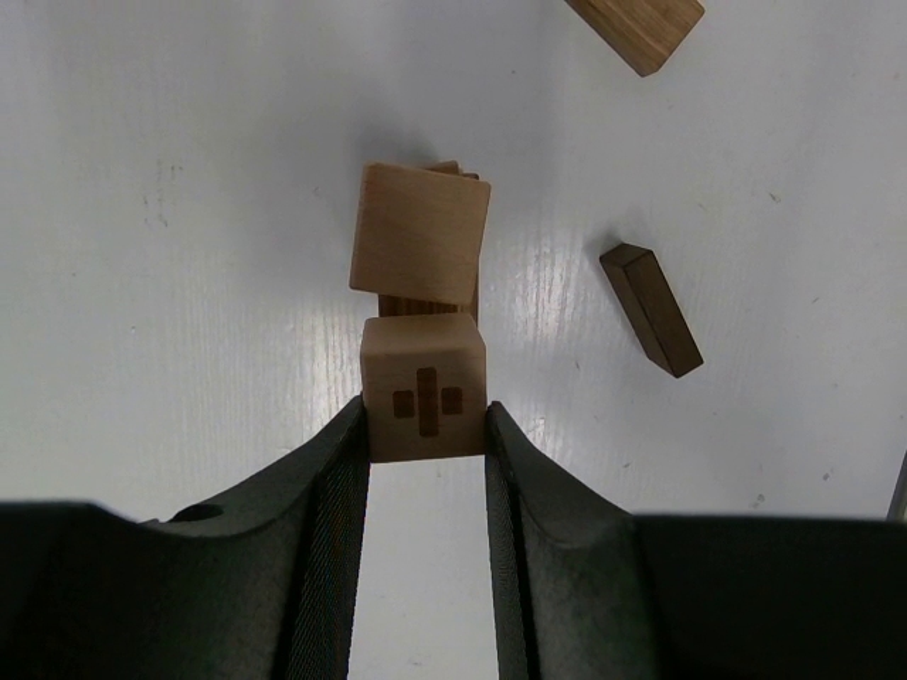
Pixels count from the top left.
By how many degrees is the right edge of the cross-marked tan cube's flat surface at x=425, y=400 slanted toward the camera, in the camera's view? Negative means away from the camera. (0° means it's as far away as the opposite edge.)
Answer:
-3
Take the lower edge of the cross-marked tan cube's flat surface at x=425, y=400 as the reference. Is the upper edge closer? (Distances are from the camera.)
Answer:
yep
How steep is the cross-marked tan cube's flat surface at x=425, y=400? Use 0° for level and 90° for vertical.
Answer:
3 degrees
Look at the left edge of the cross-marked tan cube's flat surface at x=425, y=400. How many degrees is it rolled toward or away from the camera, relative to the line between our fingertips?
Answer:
6 degrees toward
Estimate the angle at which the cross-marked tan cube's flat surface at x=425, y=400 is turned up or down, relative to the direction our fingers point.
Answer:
32 degrees up
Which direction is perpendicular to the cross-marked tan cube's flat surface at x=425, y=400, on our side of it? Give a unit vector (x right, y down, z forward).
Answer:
x=0.09, y=0.32, z=-0.94
